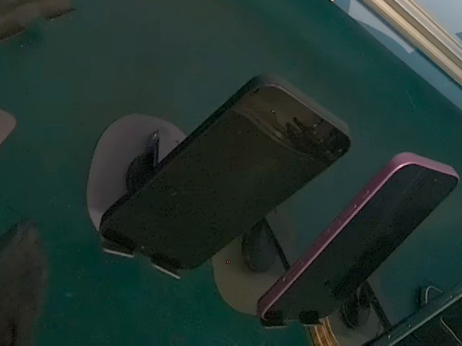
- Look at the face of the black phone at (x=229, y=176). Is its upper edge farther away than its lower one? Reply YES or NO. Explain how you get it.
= Normal (right, down, forward): x=-0.01, y=0.79, z=-0.62
Result: NO
